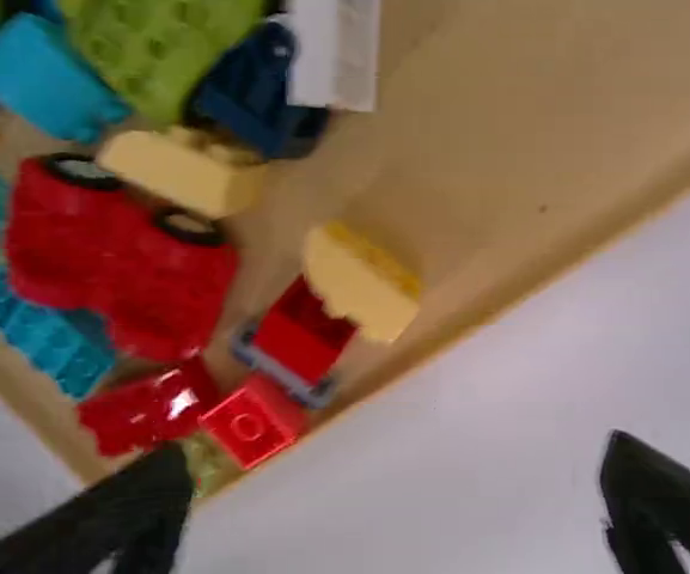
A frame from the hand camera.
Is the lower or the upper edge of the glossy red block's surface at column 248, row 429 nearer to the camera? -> upper
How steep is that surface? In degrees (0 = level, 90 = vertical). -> 5 degrees
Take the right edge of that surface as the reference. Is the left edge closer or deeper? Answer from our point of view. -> deeper
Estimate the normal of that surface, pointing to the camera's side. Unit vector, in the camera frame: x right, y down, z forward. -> (-0.18, 0.26, -0.95)
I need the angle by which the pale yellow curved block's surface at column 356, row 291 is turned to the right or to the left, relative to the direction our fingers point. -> left by 8 degrees
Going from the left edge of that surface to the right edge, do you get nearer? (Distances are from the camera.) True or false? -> true
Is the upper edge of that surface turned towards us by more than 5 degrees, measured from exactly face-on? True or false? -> true
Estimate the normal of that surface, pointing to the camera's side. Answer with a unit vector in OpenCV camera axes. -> (-0.23, 0.29, -0.93)
